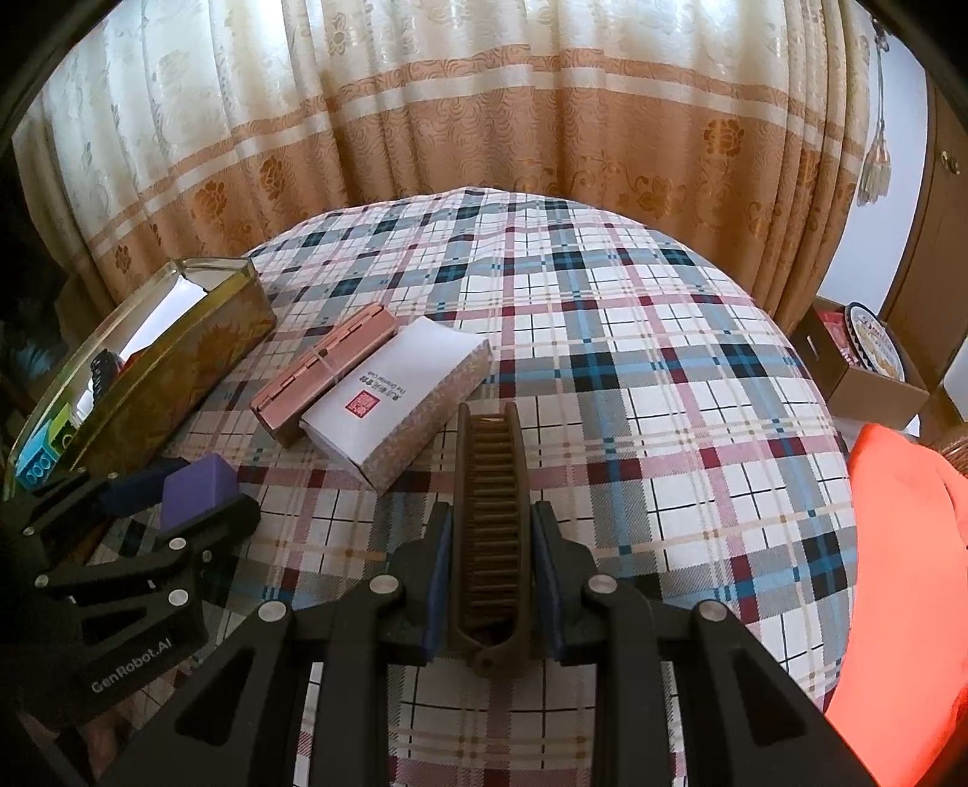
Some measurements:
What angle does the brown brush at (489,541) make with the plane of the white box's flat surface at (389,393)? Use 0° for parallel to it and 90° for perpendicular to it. 5 degrees
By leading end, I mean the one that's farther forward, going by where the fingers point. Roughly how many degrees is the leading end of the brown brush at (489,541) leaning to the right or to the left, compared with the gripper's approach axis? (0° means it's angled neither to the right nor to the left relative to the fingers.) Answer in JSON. {"direction": "none", "degrees": 0}
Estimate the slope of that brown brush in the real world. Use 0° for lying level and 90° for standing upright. 2 degrees
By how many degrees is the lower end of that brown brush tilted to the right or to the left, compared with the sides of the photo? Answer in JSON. {"direction": "none", "degrees": 0}
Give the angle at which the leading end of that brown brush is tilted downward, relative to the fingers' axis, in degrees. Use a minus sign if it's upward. -33
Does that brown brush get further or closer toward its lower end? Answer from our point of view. closer
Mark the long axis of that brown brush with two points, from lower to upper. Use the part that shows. (489,677) and (489,403)
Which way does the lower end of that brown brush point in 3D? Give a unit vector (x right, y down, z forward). (-0.01, 0.70, -0.71)
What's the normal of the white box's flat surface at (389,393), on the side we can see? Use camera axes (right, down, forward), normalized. (-0.08, -0.64, -0.76)
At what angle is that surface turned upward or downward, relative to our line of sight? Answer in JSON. {"direction": "up", "degrees": 42}
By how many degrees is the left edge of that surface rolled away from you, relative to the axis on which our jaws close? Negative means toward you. 4
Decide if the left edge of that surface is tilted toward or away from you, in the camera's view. away
